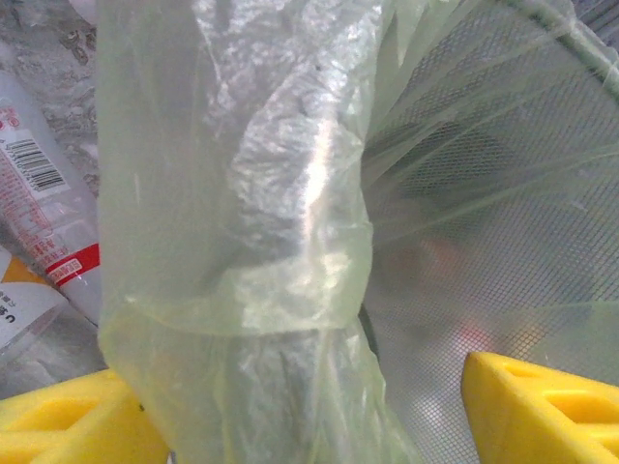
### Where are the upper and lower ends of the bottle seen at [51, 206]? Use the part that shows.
[0, 71] and [94, 324]

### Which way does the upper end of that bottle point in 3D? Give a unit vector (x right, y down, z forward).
(-0.32, -0.95, -0.04)

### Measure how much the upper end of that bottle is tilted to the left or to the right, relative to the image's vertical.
to the left by 20 degrees

